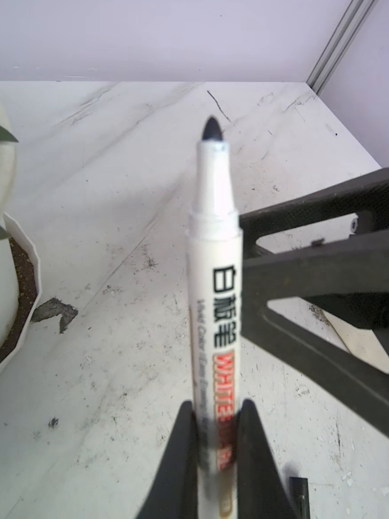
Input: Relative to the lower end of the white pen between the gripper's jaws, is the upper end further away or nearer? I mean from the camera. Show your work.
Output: Ends: upper <212, 117>; lower <218, 518>
Axis, lower to upper (right, down, forward): x=-0.03, y=-0.96, z=-0.28
Result: nearer
